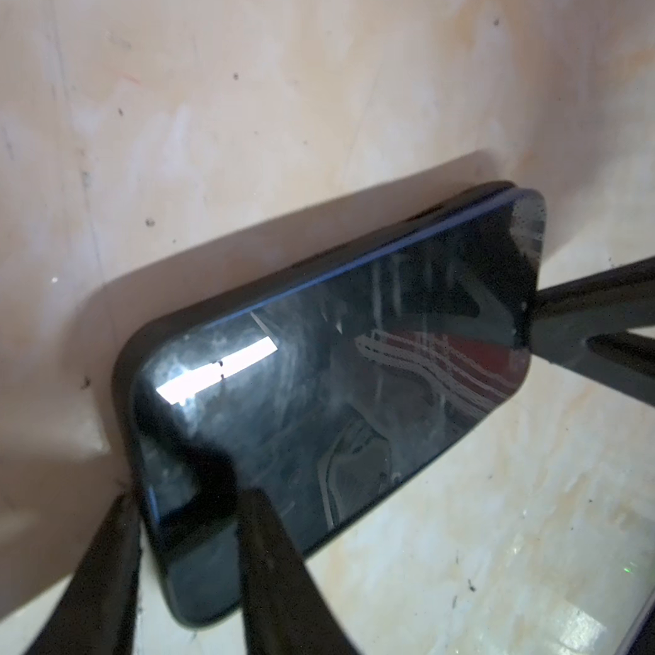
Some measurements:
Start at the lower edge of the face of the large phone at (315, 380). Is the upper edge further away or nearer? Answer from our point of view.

nearer

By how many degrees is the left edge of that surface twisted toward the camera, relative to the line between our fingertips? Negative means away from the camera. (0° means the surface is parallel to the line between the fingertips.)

25

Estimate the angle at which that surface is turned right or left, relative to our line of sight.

45° right

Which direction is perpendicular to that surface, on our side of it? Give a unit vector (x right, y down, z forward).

x=0.69, y=0.26, z=-0.68

